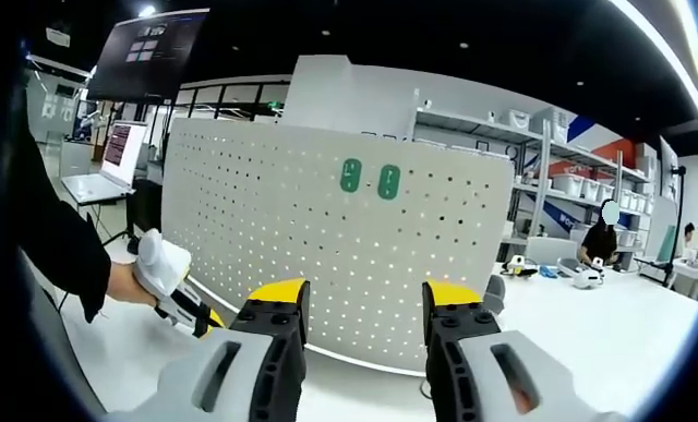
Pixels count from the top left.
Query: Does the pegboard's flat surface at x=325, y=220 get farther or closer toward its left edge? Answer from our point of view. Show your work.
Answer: Normal (right, down, forward): x=-0.28, y=0.11, z=-0.95
Result: Farther
